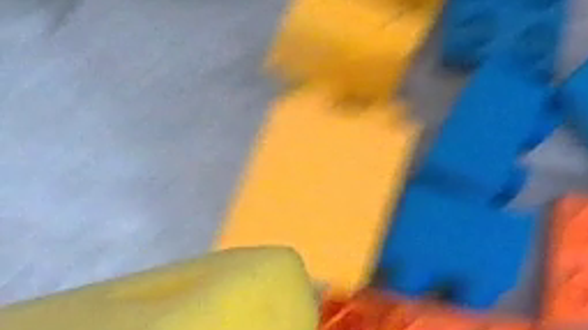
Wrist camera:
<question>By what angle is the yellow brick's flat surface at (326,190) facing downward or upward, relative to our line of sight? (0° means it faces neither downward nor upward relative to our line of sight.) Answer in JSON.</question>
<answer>{"direction": "up", "degrees": 6}</answer>
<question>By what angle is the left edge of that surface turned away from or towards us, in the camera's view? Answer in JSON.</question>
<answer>{"direction": "away", "degrees": 1}</answer>
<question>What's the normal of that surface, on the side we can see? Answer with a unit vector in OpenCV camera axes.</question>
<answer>[-0.05, -0.13, -0.99]</answer>
